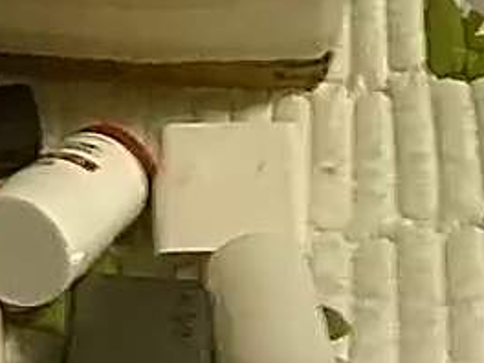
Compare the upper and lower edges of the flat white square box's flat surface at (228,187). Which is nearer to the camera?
The lower edge.
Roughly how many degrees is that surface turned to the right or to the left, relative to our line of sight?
0°.
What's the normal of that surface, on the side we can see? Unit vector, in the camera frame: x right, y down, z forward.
(0.01, -0.55, -0.84)
